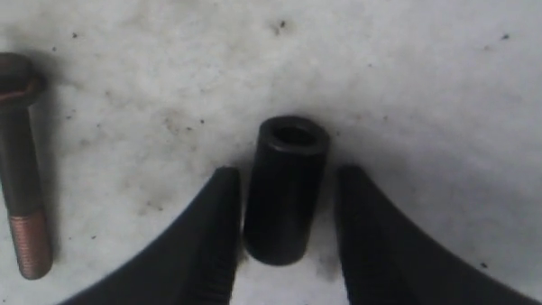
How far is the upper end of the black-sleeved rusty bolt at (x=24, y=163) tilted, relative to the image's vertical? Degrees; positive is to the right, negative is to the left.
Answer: -3
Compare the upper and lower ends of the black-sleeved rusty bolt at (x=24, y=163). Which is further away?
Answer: The lower end
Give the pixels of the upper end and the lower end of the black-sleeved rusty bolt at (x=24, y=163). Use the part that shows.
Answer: (x=19, y=53) and (x=31, y=280)
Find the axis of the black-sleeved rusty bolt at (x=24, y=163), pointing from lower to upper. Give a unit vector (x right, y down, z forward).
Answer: (0.19, -0.79, -0.58)
